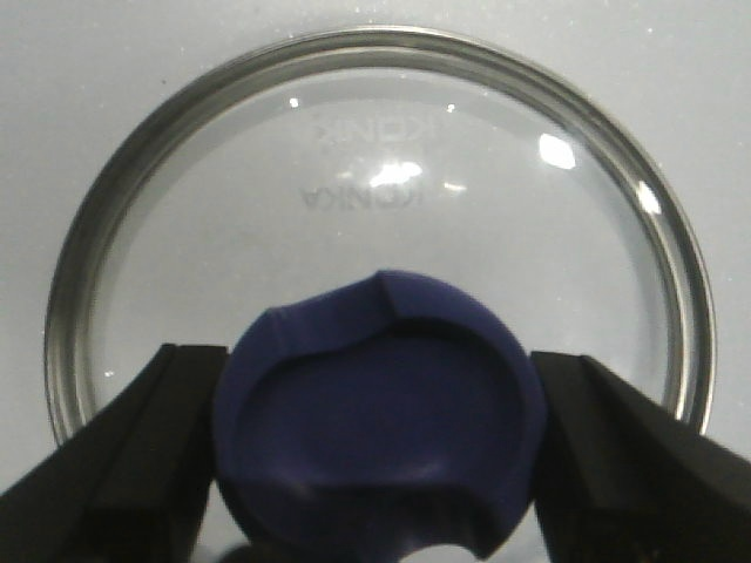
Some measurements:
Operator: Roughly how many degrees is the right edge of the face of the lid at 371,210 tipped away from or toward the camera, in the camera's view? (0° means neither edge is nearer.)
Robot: Toward by 2°.
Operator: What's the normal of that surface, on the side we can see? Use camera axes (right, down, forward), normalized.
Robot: x=-0.02, y=0.12, z=-0.99
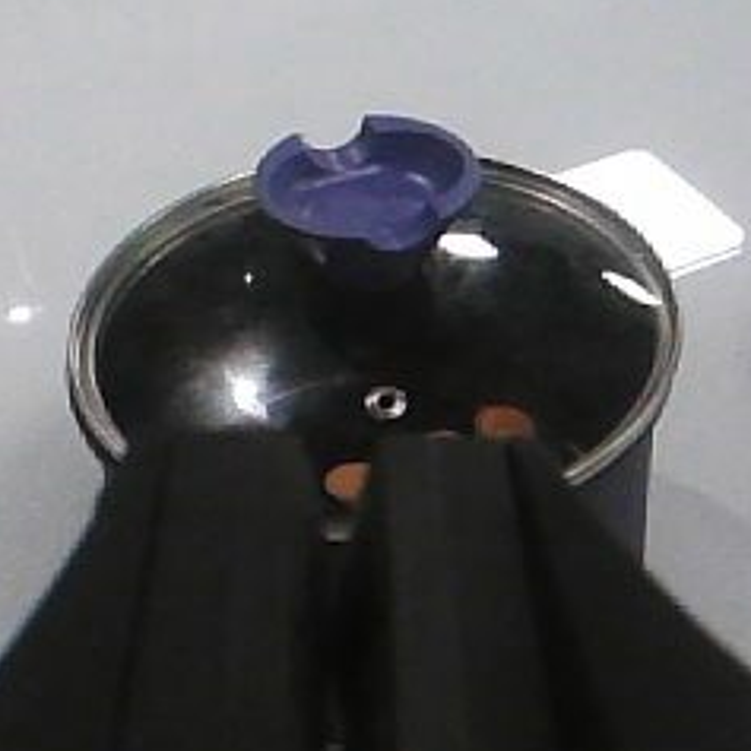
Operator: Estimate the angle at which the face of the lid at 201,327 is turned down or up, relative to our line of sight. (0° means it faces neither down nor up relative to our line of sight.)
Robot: Up by 48°.
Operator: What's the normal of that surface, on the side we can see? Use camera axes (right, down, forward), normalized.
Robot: x=-0.10, y=-0.71, z=-0.69
